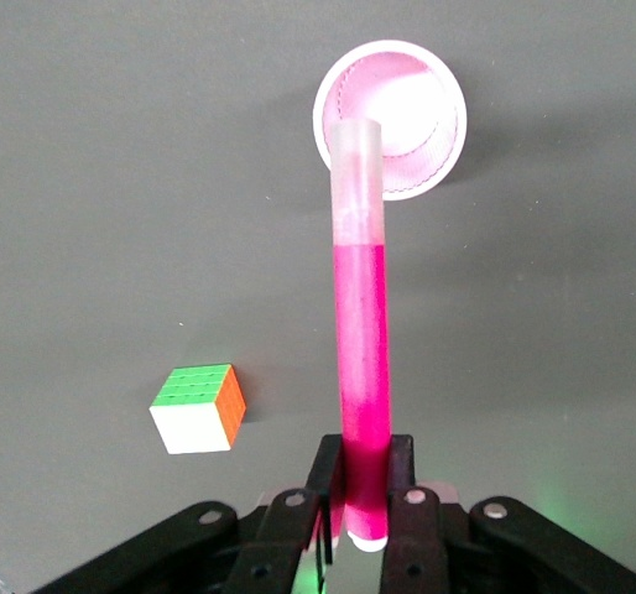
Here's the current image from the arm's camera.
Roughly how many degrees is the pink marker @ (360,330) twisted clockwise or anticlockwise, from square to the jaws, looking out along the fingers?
Anticlockwise by 1°

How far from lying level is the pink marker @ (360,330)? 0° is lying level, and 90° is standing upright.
24°

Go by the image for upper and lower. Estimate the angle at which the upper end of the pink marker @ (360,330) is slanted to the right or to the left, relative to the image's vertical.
To the left by 2°

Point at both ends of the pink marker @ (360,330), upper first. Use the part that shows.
(352,119) and (369,550)

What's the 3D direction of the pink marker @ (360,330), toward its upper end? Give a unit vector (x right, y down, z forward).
(-0.05, -1.00, -0.07)

